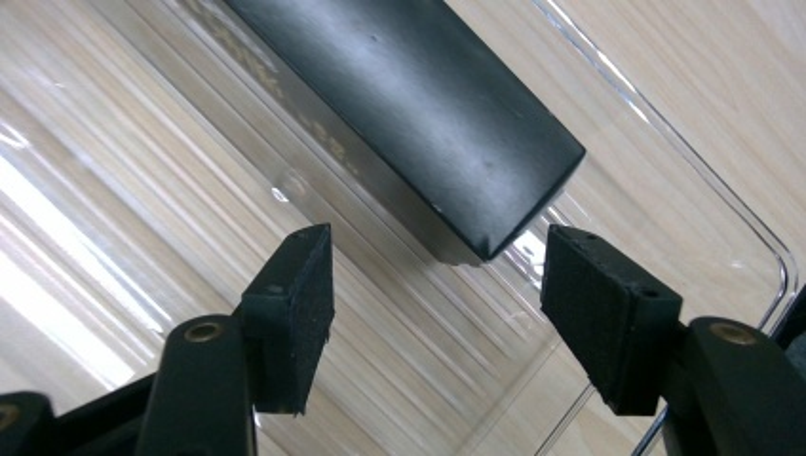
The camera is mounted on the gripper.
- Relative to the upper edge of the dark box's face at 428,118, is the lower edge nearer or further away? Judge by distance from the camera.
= Nearer.
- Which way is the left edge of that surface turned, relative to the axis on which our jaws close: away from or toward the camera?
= Toward.
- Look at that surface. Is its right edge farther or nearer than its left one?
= Farther.
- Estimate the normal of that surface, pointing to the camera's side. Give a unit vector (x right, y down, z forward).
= [0.15, -0.07, -0.99]
